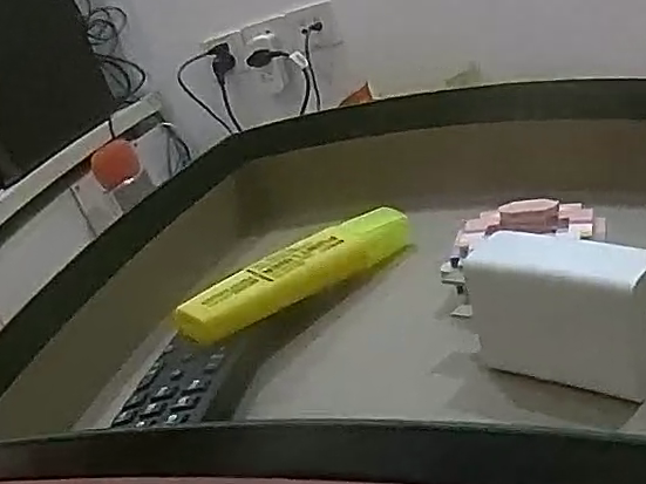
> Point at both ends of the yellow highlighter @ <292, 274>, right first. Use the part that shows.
<408, 220> and <181, 337>
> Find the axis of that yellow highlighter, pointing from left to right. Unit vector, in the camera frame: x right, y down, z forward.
[0.74, -0.35, 0.57]
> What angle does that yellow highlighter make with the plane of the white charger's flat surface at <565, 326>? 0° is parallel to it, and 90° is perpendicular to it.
80°
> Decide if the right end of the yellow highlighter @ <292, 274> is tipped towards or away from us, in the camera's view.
Away
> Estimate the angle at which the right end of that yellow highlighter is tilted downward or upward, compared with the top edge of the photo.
Up by 27°
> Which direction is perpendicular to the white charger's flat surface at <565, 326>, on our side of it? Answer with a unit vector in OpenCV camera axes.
[-0.62, 0.47, -0.62]
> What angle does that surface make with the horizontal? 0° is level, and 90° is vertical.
89°
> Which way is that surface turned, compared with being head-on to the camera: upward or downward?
Down
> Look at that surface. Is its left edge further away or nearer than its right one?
Further away
